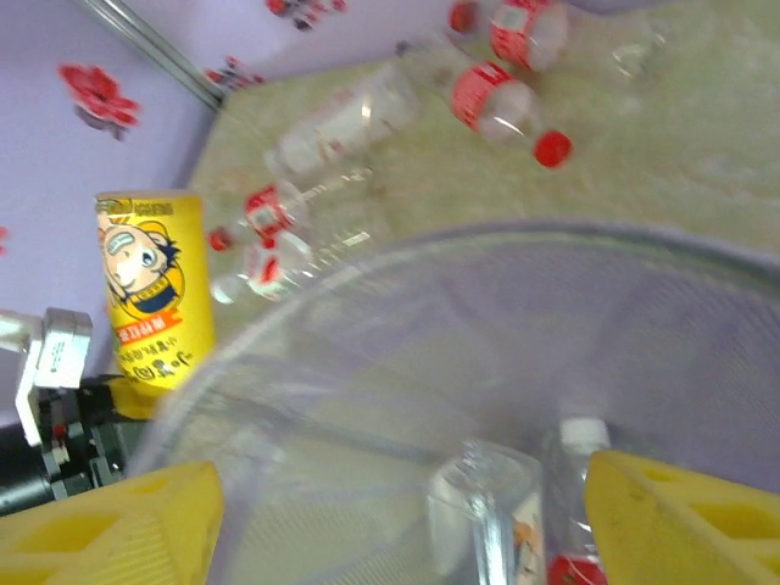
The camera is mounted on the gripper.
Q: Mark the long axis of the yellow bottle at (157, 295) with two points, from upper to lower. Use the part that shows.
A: (149, 191) and (165, 397)
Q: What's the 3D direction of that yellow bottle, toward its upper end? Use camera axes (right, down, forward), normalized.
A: [0.05, -0.97, -0.26]
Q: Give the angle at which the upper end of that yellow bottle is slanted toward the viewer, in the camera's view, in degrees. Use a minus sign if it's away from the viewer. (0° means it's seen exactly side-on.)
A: 15
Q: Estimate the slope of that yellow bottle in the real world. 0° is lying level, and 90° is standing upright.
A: 31 degrees
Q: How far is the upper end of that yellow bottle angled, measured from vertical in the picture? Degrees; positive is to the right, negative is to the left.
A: -5
